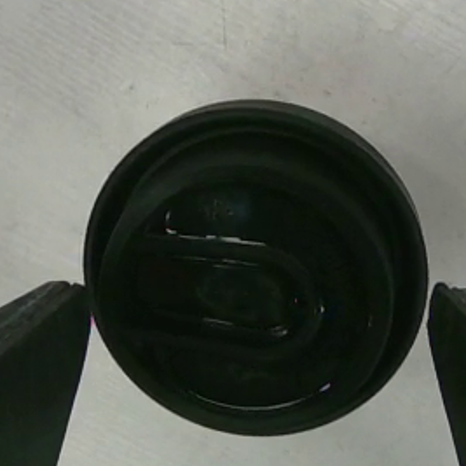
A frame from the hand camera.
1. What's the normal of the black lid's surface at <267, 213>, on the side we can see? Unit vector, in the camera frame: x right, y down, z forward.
x=-0.12, y=0.34, z=-0.93
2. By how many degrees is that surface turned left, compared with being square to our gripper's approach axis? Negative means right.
7
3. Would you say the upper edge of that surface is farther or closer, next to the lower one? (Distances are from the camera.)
Closer
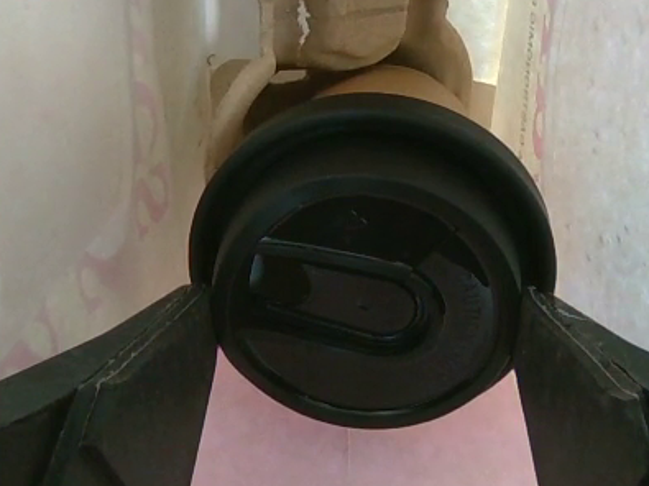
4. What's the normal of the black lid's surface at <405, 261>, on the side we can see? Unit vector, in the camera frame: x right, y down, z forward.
x=-0.21, y=0.43, z=-0.88
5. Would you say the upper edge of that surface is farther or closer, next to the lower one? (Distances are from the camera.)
Closer
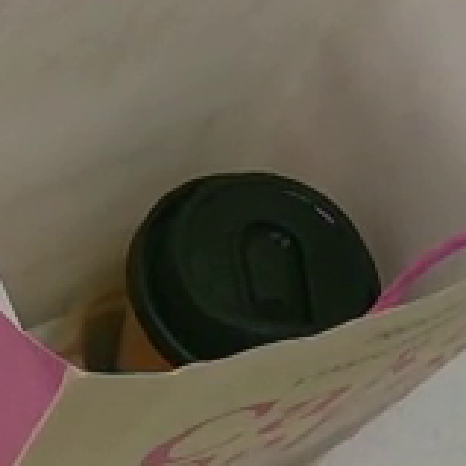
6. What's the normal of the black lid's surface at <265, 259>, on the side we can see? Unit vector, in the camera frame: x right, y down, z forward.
x=0.26, y=-0.58, z=-0.77
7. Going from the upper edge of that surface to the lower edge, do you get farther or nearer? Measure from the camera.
Nearer
